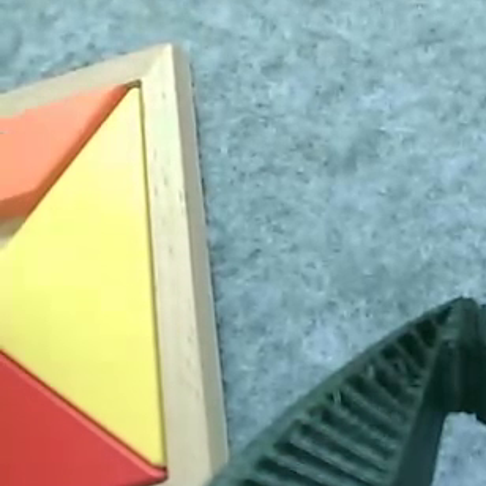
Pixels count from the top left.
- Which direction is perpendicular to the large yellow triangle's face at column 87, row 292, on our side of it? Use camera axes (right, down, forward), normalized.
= [-0.46, -0.30, -0.83]
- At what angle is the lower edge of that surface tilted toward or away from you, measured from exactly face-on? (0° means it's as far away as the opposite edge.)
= toward by 18°
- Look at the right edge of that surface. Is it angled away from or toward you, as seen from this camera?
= toward
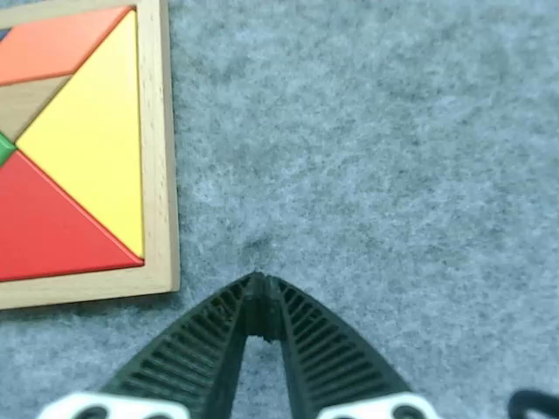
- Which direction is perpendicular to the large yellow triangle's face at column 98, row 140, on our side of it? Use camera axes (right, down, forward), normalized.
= [-0.13, -0.17, -0.98]
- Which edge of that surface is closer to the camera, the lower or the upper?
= lower
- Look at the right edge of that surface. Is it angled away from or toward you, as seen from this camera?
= toward
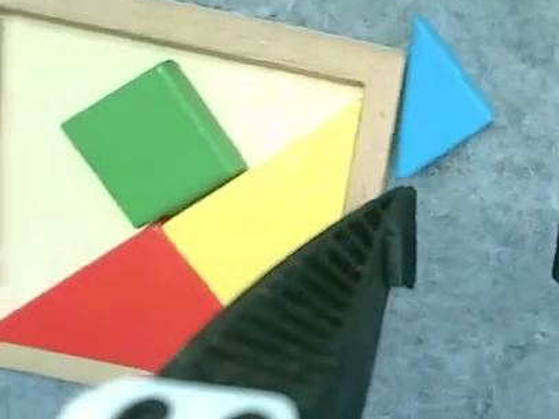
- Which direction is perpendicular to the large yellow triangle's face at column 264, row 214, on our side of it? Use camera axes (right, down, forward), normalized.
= [-0.27, 0.39, -0.88]
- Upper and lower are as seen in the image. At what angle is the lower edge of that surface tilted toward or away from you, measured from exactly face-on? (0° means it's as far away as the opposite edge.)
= away by 25°
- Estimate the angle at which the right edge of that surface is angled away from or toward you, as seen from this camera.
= toward by 18°
